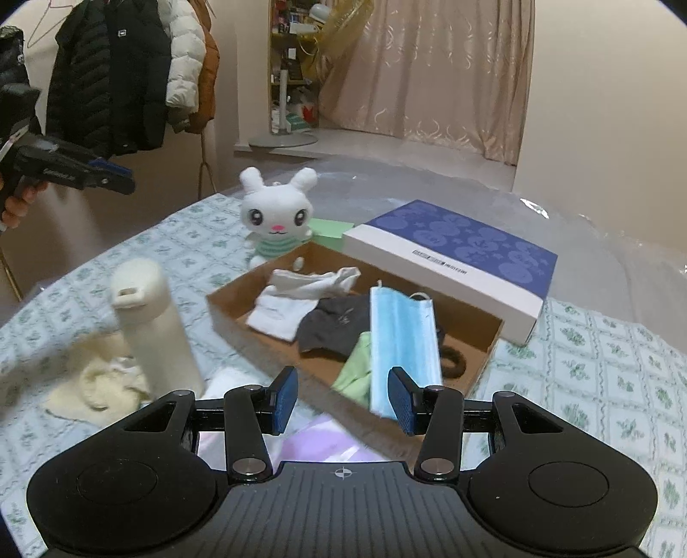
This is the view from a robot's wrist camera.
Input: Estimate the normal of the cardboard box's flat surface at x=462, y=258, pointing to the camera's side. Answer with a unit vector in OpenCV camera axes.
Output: x=0.03, y=-0.83, z=-0.55
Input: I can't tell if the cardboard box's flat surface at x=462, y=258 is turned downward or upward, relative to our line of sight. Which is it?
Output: Up.
